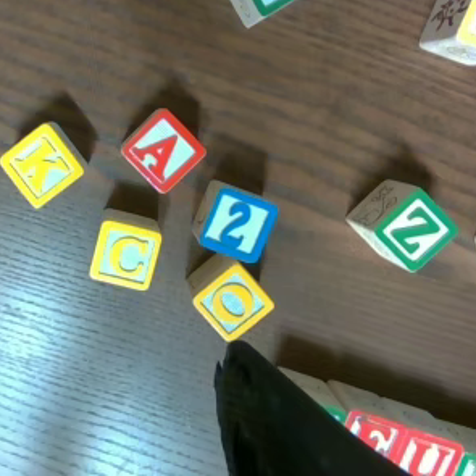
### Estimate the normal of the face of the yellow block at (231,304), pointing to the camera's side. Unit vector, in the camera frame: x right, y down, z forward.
[0.22, 0.24, -0.94]

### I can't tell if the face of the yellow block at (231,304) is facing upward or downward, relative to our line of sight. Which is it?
downward

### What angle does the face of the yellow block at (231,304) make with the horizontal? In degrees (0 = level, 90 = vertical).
1 deg

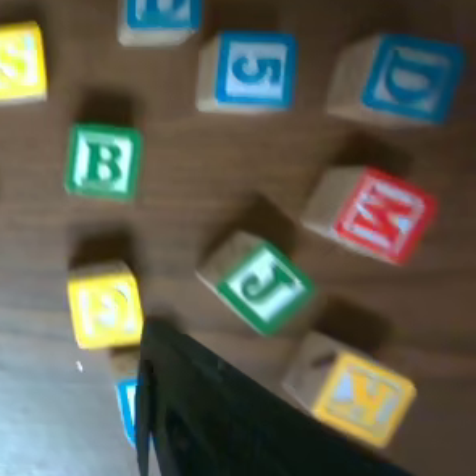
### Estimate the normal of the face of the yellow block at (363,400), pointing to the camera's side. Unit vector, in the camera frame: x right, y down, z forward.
[0.28, 0.14, -0.95]

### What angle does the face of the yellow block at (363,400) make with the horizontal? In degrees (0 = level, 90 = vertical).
2 deg

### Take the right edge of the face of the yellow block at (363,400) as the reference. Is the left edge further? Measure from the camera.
no

